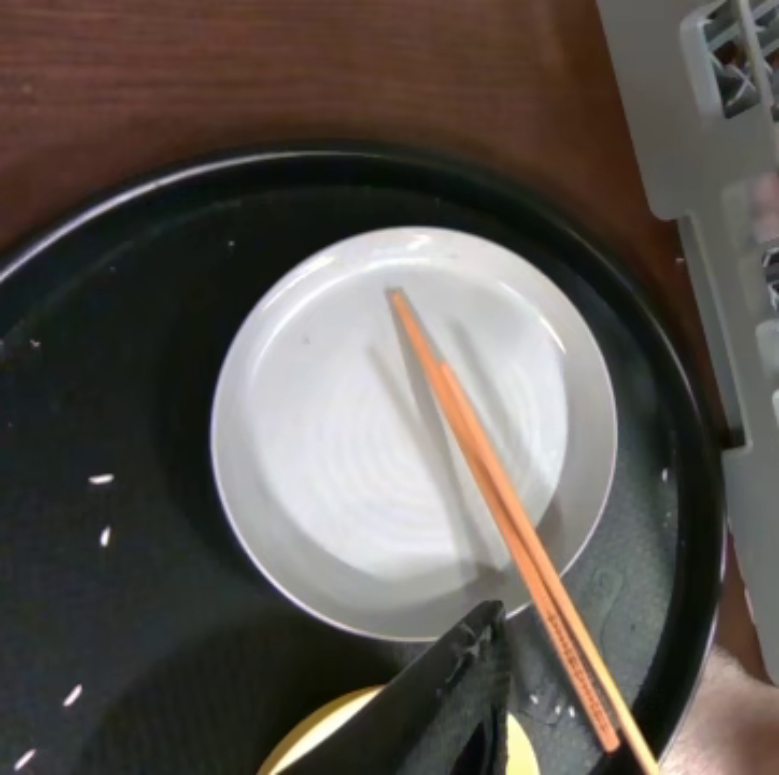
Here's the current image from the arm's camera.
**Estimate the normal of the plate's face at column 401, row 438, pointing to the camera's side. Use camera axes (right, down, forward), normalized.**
x=0.30, y=-0.08, z=-0.95

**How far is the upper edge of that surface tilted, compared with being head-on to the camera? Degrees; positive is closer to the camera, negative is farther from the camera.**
-1

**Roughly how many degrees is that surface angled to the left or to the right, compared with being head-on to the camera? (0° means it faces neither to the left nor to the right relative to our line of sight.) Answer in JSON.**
{"direction": "right", "degrees": 18}

